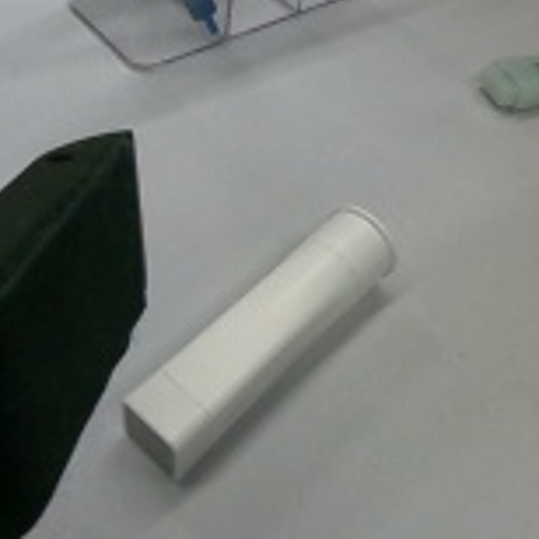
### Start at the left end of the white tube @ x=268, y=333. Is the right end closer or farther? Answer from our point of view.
farther

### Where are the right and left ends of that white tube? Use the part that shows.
x=380, y=225 and x=144, y=452

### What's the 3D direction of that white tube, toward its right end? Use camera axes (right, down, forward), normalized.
x=0.67, y=-0.58, z=0.46

